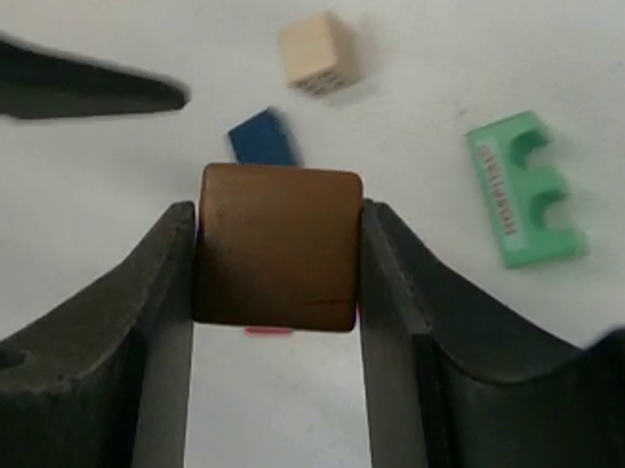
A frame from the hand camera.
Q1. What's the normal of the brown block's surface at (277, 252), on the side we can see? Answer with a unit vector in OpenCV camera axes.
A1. x=0.05, y=-0.03, z=-1.00

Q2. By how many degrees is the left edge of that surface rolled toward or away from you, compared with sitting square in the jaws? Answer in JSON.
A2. {"direction": "toward", "degrees": 2}

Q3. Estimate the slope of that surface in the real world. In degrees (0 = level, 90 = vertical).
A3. 33°

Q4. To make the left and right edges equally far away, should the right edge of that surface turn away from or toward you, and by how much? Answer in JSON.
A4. {"turn": "none", "degrees": 0}

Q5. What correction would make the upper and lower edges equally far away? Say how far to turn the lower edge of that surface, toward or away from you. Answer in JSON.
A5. {"turn": "none", "degrees": 0}

